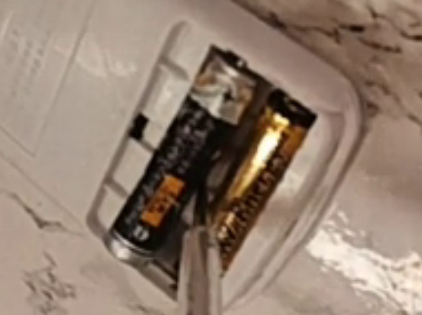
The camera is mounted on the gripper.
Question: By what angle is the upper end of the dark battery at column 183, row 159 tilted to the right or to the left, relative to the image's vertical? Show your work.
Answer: Ends: upper column 240, row 59; lower column 125, row 259
Result: 30 degrees right

